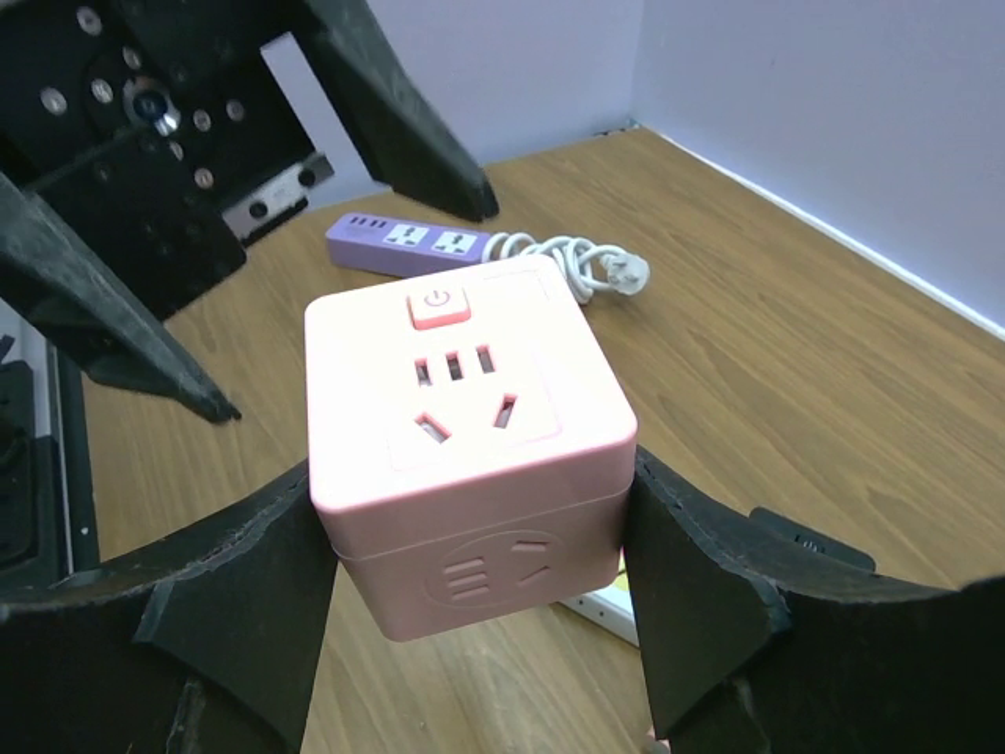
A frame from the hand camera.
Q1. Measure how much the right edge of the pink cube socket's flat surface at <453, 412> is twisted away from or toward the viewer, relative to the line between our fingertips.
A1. toward by 1 deg

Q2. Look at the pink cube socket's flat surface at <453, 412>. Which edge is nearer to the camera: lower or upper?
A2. lower

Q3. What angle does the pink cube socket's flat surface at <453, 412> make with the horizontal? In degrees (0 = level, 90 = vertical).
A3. 6 deg

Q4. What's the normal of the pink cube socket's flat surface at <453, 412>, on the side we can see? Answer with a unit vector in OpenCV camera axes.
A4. [-0.03, -0.63, -0.77]

